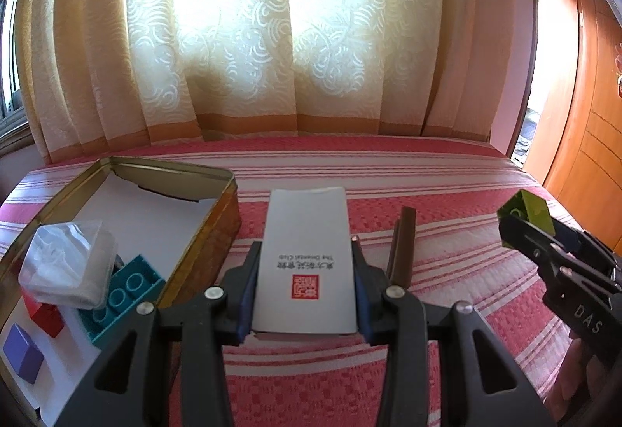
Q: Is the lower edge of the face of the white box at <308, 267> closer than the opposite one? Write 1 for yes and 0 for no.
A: 1
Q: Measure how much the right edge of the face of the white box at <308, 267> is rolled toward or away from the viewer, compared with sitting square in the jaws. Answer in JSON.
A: {"direction": "toward", "degrees": 3}
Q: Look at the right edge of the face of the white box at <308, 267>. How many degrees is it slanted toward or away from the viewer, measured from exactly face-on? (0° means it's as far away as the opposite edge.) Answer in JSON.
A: {"direction": "toward", "degrees": 1}
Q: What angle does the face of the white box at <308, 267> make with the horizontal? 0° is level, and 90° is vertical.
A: 14 degrees
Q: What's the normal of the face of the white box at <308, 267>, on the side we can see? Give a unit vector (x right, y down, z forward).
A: [-0.01, -0.59, -0.81]
